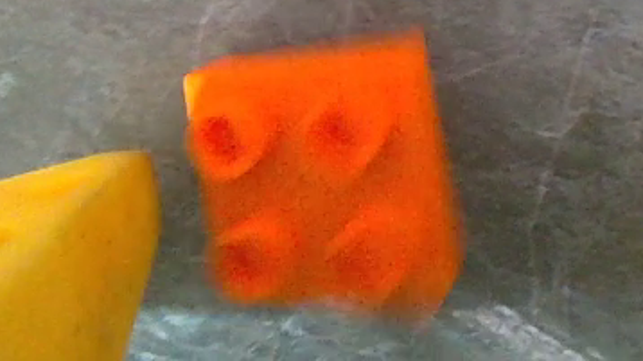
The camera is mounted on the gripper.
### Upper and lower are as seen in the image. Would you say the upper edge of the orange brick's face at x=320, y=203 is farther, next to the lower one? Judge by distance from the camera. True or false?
false

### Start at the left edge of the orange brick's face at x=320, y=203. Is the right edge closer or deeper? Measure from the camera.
closer

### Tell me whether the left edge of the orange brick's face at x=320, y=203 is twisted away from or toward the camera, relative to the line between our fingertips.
away from the camera

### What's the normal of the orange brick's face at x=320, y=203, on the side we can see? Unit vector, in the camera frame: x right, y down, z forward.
x=-0.25, y=0.29, z=-0.92

